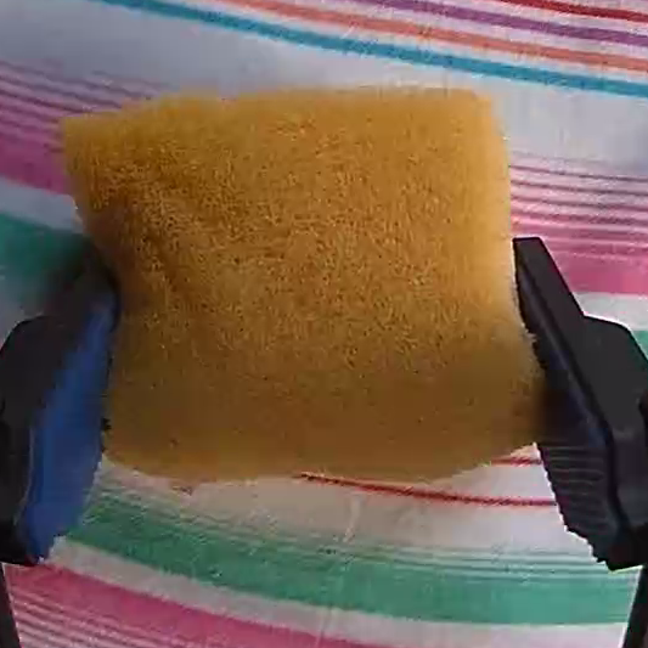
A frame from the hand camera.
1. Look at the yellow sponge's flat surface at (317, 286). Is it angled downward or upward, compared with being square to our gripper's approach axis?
Up
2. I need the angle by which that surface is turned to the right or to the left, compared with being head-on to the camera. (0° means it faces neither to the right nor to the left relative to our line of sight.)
4 degrees left
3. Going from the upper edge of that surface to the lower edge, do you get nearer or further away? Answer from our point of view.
Nearer
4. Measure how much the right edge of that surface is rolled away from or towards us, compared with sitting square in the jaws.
4 degrees towards
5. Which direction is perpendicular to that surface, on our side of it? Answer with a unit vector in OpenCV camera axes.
[-0.05, -0.11, -0.99]
